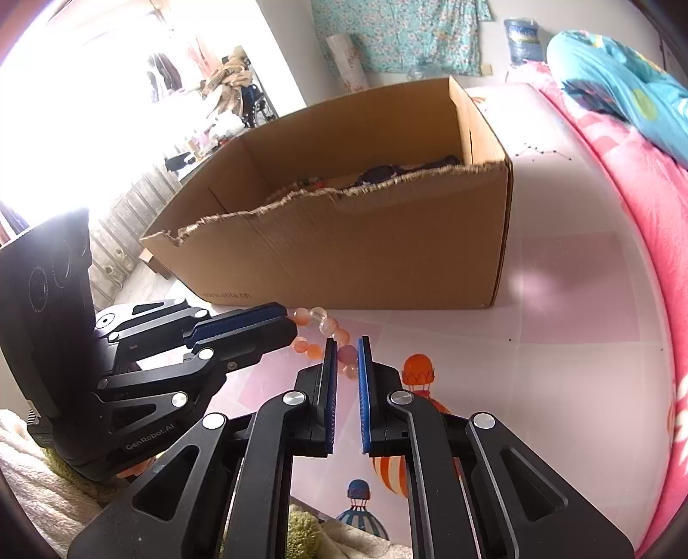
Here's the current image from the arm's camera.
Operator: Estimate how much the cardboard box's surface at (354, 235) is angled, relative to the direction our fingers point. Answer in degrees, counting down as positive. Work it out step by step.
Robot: Normal (right, down, forward): x=-0.22, y=0.81, z=-0.54
Fingers: x=0.02, y=-0.24, z=0.97
Result: 42
